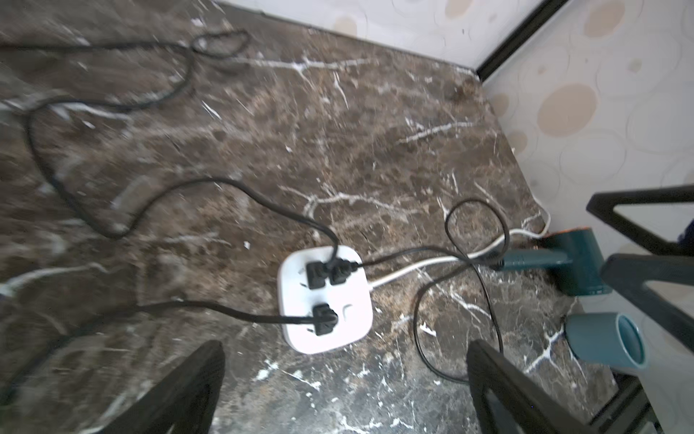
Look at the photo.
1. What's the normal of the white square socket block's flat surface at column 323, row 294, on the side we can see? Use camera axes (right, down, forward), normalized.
x=0.41, y=-0.33, z=-0.85
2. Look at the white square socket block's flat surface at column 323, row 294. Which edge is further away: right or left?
right
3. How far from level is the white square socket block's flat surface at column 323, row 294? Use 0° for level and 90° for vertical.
1°
